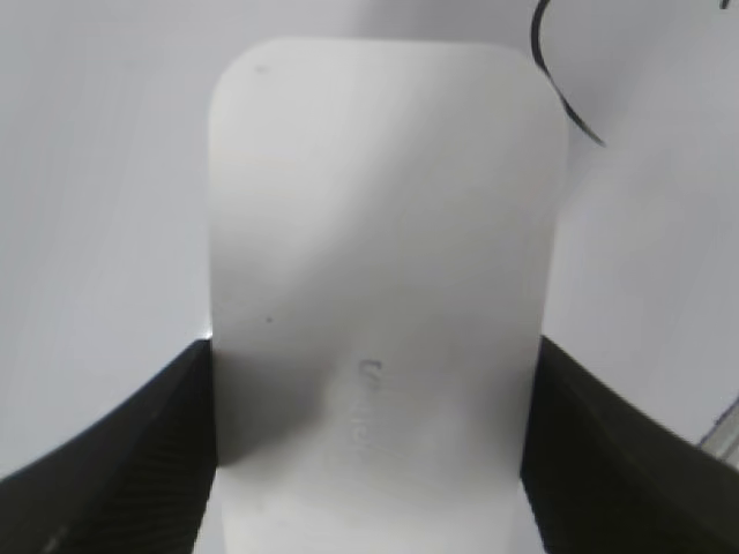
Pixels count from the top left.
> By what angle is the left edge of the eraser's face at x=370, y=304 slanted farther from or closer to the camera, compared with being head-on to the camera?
Farther from the camera by 4°.
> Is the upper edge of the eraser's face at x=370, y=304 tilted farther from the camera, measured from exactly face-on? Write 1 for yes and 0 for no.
0
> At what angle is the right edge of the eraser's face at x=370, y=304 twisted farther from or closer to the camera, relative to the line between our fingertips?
Closer to the camera by 5°.
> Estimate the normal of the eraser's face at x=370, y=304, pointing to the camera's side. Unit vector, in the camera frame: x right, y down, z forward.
x=-0.06, y=0.26, z=-0.96
